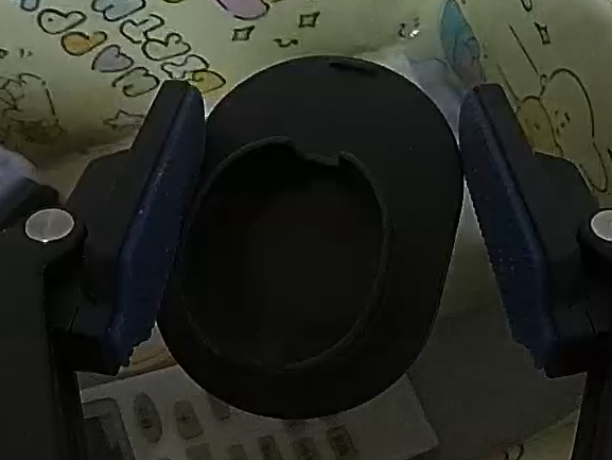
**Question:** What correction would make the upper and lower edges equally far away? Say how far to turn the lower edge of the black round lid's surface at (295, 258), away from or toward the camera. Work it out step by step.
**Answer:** Normal (right, down, forward): [-0.14, -0.09, -0.99]
Result: turn it 3 degrees away from the camera

